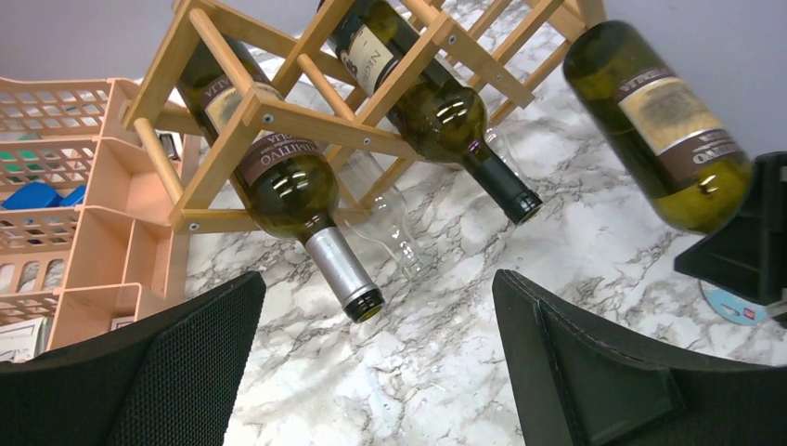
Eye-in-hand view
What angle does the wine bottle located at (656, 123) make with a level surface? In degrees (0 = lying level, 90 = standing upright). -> 1 degree
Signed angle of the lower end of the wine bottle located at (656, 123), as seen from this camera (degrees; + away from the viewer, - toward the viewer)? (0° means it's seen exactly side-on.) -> -22
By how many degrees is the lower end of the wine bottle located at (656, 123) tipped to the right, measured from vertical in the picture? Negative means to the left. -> 38
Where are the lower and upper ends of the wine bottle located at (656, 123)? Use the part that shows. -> (732, 222) and (585, 32)
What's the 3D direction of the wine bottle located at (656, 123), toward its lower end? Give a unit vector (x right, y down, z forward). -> x=0.31, y=0.85, z=-0.43
